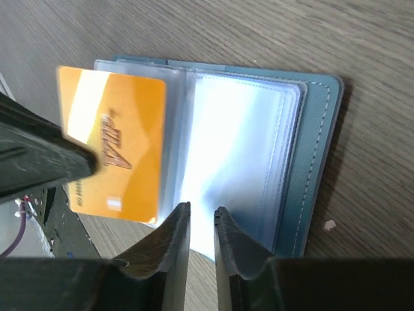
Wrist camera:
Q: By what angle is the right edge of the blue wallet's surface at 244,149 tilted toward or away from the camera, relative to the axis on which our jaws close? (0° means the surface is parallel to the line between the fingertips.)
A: toward by 42°
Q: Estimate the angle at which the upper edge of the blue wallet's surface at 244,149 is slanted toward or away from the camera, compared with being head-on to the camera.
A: toward by 6°
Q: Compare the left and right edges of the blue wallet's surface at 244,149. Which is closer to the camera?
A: right
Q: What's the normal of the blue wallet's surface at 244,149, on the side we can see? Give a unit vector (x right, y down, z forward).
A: [-0.67, 0.10, -0.73]
